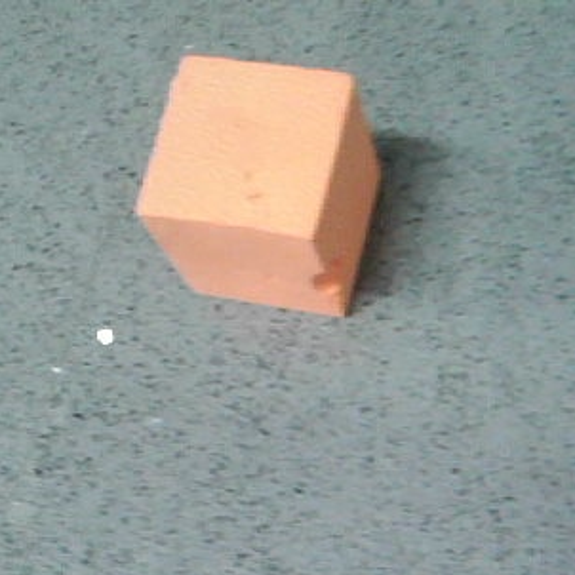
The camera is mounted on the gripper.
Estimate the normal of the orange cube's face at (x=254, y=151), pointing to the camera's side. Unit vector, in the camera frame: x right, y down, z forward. x=-0.23, y=-0.43, z=-0.87
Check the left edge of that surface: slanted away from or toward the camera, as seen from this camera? away
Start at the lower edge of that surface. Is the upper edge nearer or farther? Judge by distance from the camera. farther
